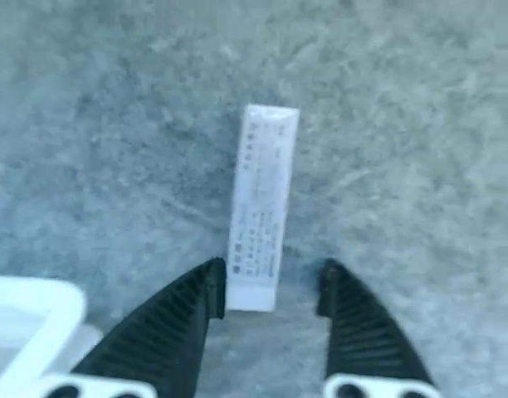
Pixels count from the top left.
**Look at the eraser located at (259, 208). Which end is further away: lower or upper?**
The lower end

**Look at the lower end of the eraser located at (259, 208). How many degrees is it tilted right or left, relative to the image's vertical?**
Left by 6°

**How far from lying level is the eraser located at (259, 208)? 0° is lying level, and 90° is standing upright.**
2°

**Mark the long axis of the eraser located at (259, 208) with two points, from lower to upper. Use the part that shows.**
(247, 311) and (270, 105)

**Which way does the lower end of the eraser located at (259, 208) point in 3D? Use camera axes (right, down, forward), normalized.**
x=-0.11, y=0.99, z=0.11

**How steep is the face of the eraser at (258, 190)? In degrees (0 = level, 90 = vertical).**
4°

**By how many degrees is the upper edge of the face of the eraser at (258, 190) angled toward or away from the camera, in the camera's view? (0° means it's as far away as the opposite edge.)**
Toward the camera by 4°

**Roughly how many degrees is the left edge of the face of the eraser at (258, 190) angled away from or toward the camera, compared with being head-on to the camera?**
Away from the camera by 4°

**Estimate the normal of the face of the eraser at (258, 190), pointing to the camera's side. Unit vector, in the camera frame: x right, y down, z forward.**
x=-0.07, y=0.10, z=-0.99

